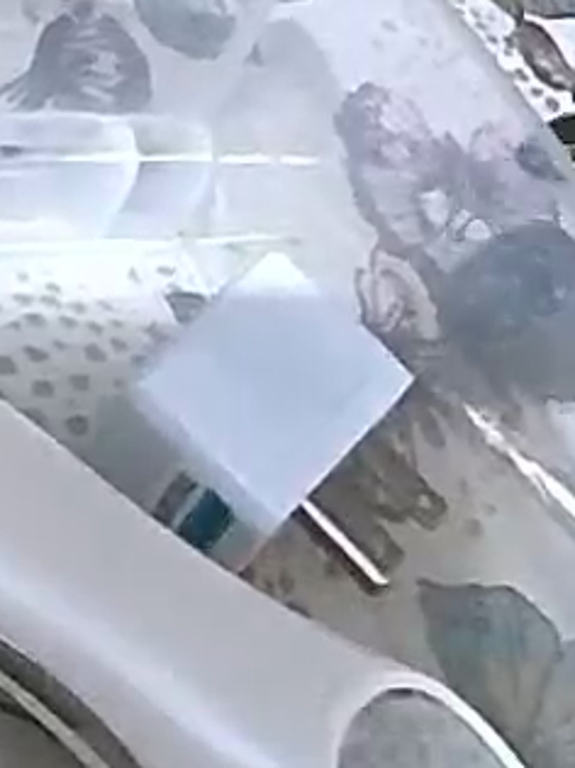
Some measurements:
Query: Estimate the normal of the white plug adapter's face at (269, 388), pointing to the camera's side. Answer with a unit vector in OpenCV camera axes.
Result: (0.29, -0.42, -0.86)
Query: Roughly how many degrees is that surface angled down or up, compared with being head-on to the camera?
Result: 26 deg up.
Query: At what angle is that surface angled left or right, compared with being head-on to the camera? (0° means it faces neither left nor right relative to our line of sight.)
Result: 18 deg right.
